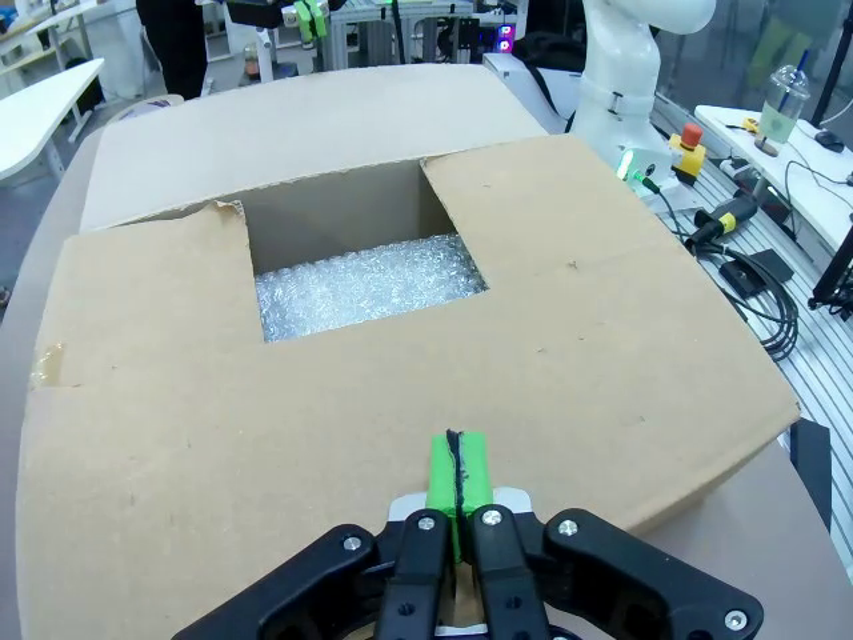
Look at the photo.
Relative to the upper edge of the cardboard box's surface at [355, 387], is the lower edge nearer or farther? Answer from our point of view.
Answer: nearer
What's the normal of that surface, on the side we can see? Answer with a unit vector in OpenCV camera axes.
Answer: (0.02, -0.66, -0.75)
